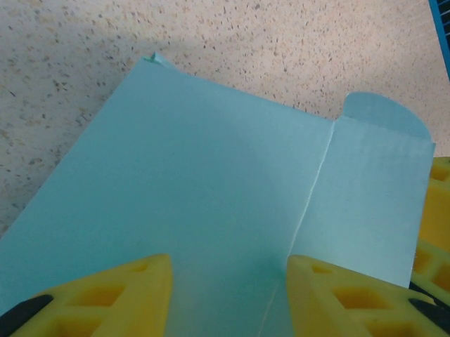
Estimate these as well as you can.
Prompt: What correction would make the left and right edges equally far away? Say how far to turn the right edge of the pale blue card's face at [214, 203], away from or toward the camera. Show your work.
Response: Normal (right, down, forward): x=-0.04, y=-0.40, z=-0.92
Result: Turn it away from the camera by 5 degrees.

